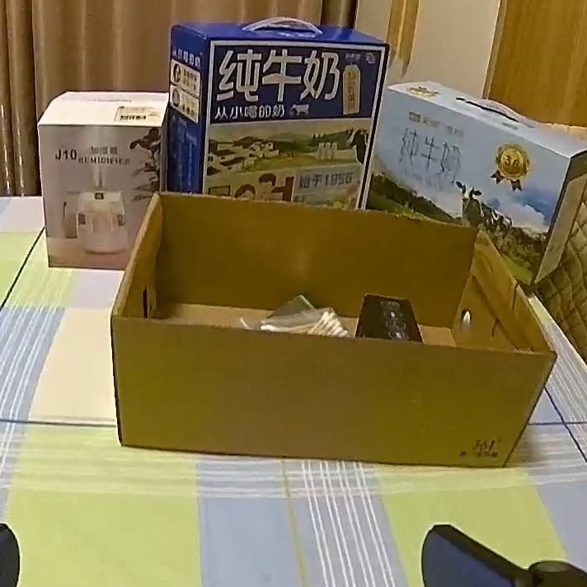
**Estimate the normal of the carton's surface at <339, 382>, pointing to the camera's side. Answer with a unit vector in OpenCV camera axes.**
x=0.04, y=0.56, z=-0.83

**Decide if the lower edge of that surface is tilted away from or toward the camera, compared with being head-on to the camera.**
away

